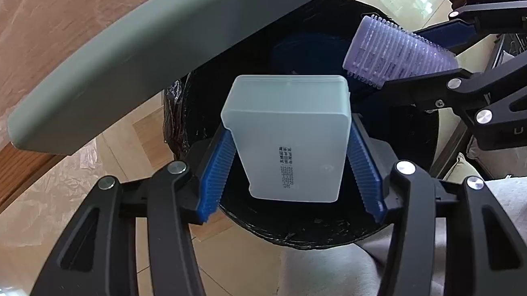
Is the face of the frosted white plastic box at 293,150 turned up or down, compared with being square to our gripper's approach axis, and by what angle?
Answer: 14 degrees down.
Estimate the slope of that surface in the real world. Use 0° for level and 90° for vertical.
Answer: 52 degrees.
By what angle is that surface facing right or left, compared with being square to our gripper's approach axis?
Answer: 5 degrees left.
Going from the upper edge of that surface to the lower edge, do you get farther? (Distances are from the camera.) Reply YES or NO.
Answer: YES
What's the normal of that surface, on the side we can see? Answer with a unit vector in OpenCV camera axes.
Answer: (-0.16, 0.75, -0.64)
